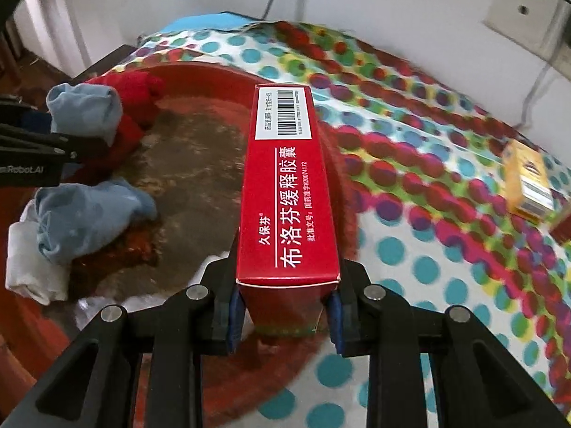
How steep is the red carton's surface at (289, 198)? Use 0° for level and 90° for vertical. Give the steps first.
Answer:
Normal (right, down, forward): x=0.00, y=-0.55, z=-0.83
Up: x=0.06, y=-0.47, z=-0.88
Result: 6 degrees.
